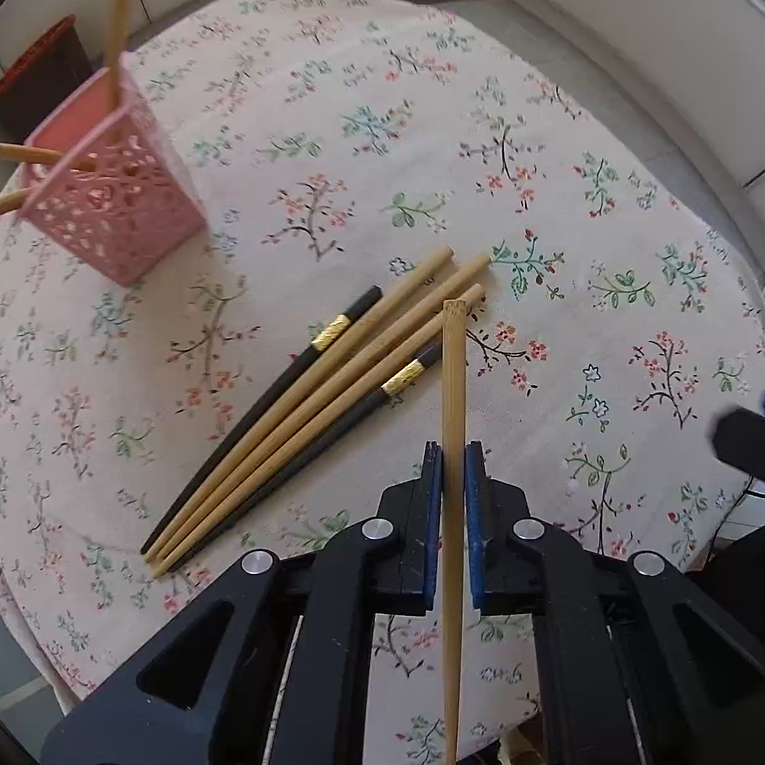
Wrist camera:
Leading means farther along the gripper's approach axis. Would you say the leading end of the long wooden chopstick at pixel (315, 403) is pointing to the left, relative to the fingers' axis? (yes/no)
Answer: No
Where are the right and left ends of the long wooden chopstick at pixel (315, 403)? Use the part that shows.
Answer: (488, 256) and (157, 557)
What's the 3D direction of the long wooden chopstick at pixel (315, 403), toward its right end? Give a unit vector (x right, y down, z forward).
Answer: [0.75, -0.66, 0.05]
